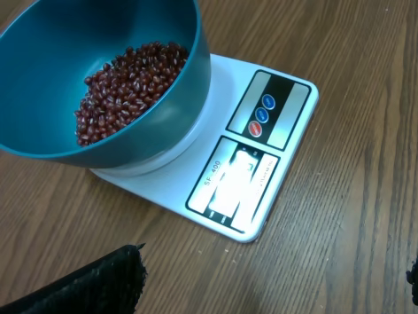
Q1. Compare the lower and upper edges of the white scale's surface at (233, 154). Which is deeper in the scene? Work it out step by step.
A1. Normal (right, down, forward): (-0.33, -0.36, -0.87)
Result: the upper edge

